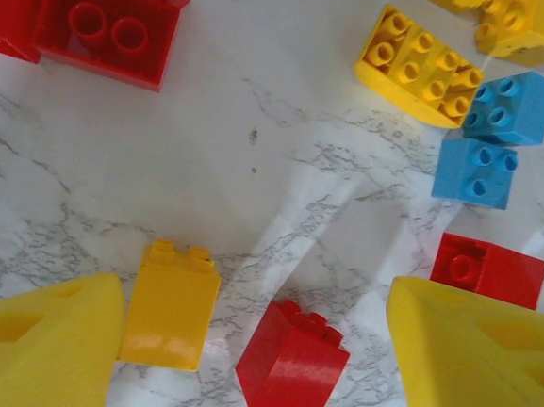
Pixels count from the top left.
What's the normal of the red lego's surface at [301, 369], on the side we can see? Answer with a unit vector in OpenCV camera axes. [0.27, 0.11, -0.96]
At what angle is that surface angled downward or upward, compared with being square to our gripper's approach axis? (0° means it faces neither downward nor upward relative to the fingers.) 27 deg up.
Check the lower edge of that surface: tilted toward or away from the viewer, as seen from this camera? Away.
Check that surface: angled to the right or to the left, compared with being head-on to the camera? Right.
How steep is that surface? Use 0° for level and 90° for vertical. 1 deg.
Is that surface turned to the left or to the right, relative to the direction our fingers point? Right.
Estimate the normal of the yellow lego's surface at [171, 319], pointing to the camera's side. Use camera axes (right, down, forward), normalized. [0.27, 0.12, -0.95]
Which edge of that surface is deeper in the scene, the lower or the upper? Lower.
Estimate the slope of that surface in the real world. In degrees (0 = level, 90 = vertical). 1 deg.
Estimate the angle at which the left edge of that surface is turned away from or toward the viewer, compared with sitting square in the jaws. 14 deg toward.
